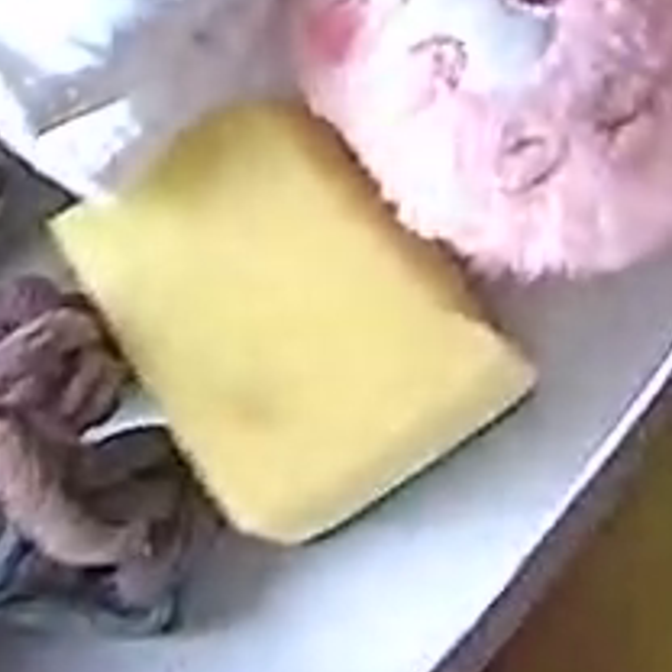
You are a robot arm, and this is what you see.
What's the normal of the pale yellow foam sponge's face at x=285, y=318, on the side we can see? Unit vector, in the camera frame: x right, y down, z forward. [-0.29, -0.12, -0.95]
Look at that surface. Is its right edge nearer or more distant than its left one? Nearer
